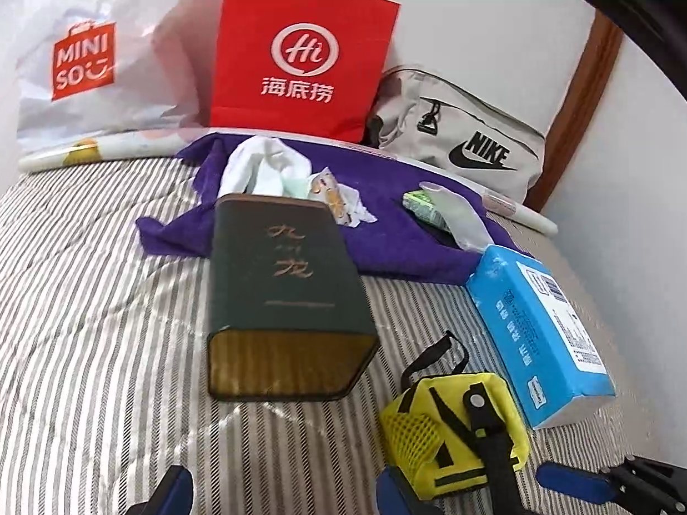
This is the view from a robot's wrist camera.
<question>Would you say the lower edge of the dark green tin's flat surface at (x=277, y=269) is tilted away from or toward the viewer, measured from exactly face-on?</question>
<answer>Toward the viewer</answer>
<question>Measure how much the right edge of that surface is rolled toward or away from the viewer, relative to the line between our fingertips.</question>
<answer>Away from the viewer by 8 degrees</answer>
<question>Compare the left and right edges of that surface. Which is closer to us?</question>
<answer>The left edge</answer>
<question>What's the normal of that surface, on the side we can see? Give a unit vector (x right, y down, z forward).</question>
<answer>(0.28, -0.77, -0.57)</answer>
